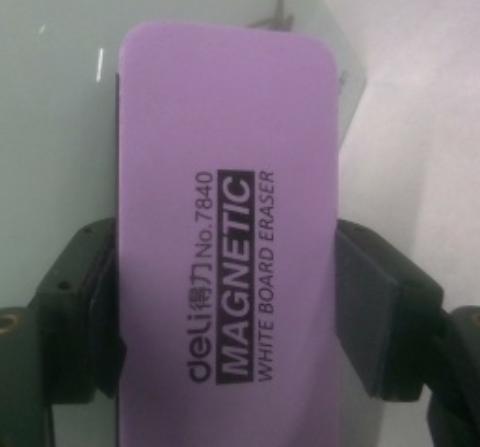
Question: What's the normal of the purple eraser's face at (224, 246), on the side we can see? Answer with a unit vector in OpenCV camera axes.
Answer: [0.31, -0.05, -0.95]

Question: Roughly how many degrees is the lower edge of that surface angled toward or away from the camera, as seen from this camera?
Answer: 0 degrees.

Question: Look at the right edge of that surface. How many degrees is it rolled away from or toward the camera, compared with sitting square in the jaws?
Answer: 10 degrees away.

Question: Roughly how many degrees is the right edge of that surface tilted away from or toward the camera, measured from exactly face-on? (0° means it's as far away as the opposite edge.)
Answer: 16 degrees away.

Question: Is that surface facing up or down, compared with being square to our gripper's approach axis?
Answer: Up.

